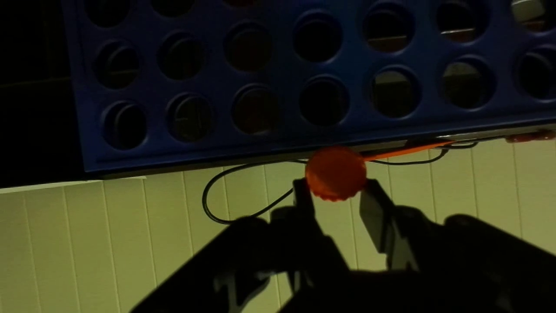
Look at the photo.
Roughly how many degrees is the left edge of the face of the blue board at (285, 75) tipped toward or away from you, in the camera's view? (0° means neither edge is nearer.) Away by 3 degrees.
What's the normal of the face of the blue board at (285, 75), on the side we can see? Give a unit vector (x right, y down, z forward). (-0.08, 0.04, -1.00)
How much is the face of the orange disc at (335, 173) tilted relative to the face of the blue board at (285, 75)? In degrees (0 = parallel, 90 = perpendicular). 3 degrees.
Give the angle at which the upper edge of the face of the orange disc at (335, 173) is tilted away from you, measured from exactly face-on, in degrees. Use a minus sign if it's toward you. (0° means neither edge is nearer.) -5
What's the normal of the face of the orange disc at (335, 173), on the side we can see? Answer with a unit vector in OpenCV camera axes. (-0.02, 0.03, -1.00)
